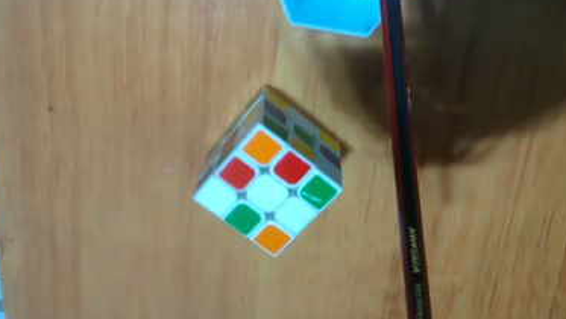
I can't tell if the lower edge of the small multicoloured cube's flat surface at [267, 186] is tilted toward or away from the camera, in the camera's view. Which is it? away
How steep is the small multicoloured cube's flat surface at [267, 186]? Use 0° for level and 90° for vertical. 0 deg
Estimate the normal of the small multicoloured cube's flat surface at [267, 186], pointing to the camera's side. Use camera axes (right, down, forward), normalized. [-0.04, 0.43, -0.90]
